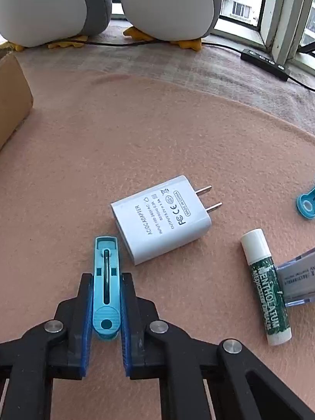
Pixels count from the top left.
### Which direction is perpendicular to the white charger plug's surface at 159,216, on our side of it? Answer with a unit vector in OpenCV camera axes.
[0.06, -0.42, -0.90]

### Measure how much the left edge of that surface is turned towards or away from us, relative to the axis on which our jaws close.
away by 8 deg

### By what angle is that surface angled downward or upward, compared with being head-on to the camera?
up by 23 deg

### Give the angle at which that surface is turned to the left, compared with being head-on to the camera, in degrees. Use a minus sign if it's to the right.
-4

